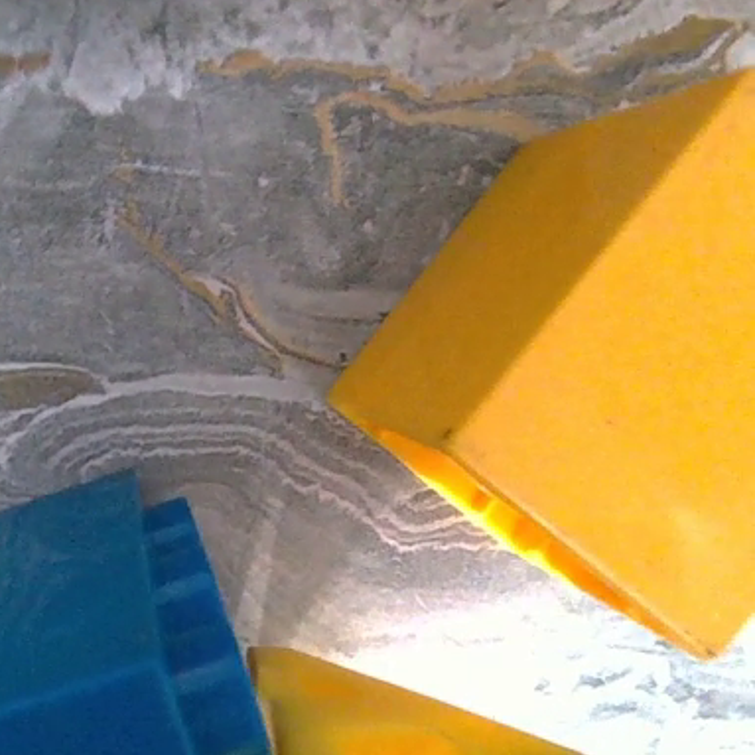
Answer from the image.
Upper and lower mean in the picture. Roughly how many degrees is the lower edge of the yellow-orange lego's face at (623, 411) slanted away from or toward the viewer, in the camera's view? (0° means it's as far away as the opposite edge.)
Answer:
7 degrees away from the viewer
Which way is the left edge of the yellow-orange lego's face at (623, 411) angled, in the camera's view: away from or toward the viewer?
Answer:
toward the viewer
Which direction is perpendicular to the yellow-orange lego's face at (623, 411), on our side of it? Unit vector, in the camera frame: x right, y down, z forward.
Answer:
x=0.34, y=0.06, z=-0.94
